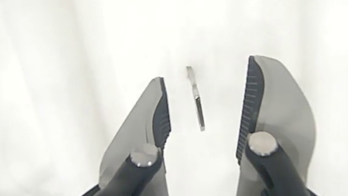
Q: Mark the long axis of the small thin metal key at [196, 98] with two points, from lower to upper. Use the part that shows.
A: [203, 130] and [189, 65]
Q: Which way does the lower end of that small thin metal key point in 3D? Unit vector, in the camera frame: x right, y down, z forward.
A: [0.23, 0.88, 0.42]
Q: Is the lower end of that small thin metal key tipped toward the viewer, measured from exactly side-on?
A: no
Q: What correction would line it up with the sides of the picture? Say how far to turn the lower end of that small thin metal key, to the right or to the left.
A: turn it to the left by 13°
